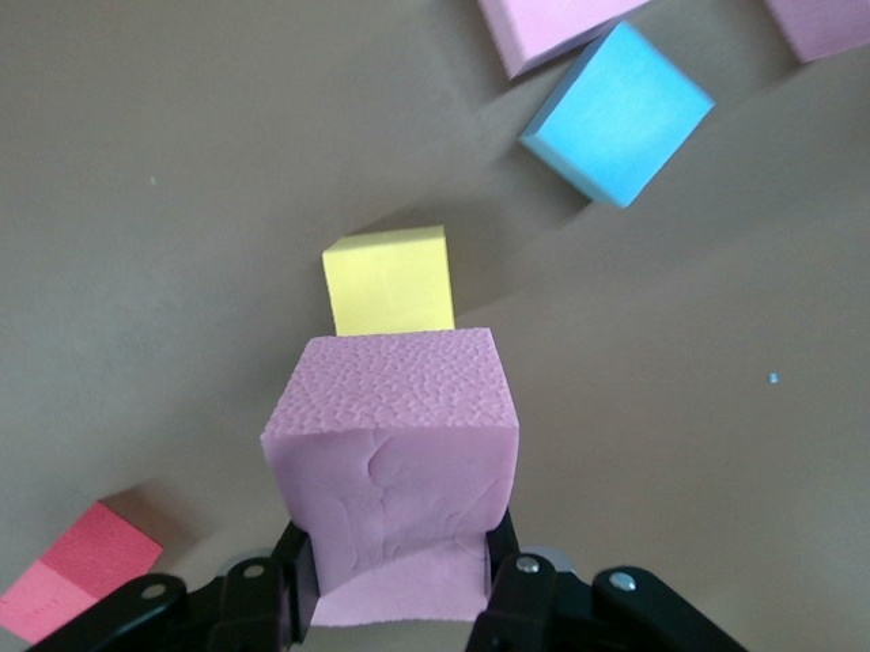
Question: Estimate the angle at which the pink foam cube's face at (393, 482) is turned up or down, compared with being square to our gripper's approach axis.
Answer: 17° down.

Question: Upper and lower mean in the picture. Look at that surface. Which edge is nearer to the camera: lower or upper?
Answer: The upper edge.

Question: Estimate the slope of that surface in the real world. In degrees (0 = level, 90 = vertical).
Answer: 7°.

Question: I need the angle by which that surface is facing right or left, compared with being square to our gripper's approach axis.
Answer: 1° right.

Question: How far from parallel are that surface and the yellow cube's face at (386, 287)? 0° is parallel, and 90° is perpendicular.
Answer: 7°.

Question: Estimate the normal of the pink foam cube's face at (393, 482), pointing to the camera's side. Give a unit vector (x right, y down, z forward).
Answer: x=0.02, y=0.40, z=-0.92

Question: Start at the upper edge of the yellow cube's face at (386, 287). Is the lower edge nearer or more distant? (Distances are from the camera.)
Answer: More distant.

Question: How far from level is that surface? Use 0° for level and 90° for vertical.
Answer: 1°.

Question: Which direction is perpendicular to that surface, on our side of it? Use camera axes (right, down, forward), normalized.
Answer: x=-0.01, y=0.28, z=-0.96

